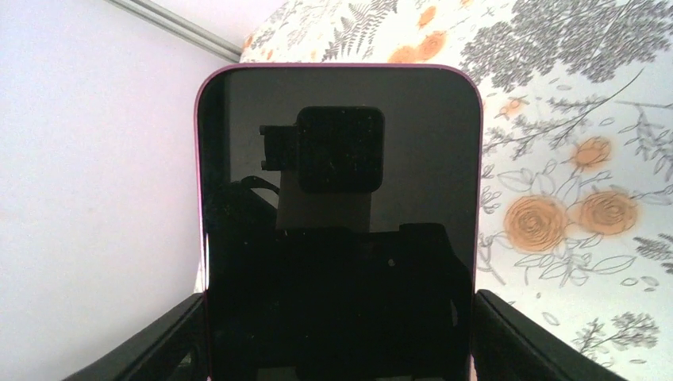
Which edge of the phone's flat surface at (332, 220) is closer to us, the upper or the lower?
upper
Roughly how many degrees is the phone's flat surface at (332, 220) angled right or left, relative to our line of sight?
right by 2 degrees
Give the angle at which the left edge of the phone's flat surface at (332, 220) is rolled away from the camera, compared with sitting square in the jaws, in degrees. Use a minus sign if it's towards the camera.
-4
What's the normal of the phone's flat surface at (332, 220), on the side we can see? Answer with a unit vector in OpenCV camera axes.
[0.04, 0.11, -0.99]
